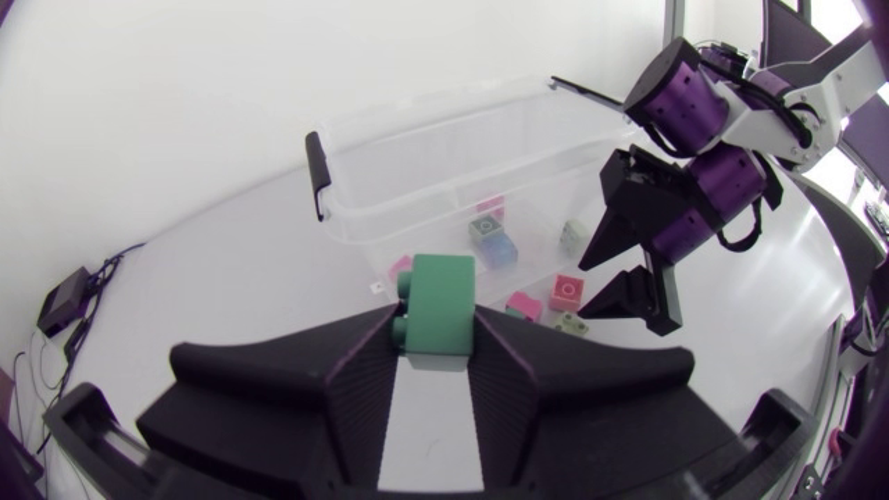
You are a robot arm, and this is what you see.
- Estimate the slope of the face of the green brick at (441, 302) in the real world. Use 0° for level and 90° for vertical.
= 19 degrees
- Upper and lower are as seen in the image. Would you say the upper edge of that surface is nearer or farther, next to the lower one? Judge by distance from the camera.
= farther
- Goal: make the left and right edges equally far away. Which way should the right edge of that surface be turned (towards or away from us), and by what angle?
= turn it towards us by 3 degrees
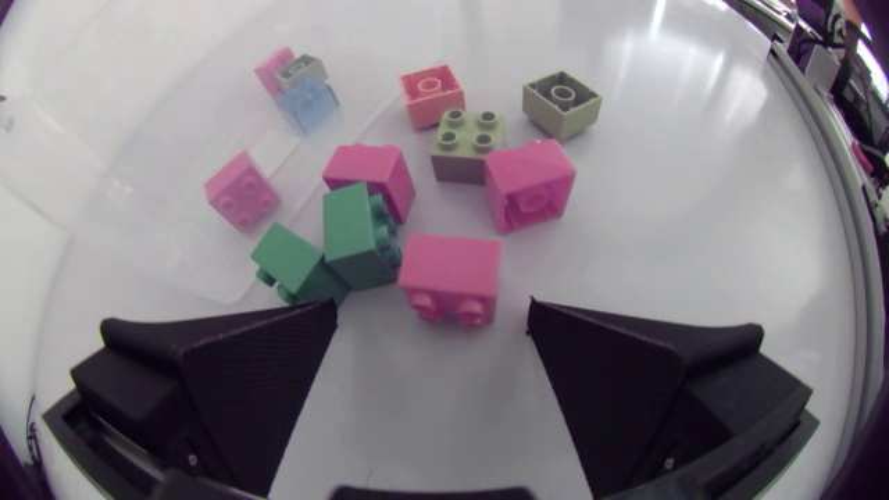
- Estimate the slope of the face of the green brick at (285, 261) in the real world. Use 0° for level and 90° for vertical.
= 1 degree
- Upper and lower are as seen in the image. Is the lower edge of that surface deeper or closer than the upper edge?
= closer
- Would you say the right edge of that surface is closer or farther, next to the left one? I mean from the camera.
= closer
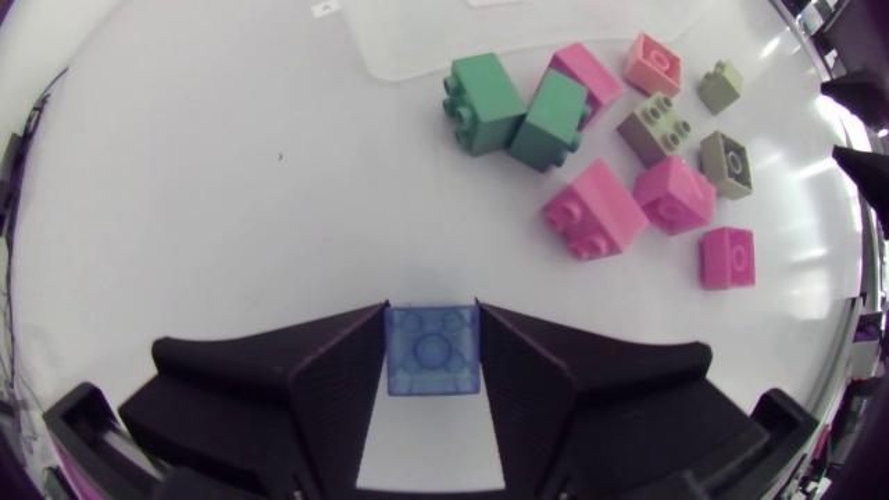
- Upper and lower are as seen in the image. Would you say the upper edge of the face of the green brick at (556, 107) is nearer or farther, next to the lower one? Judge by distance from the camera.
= farther
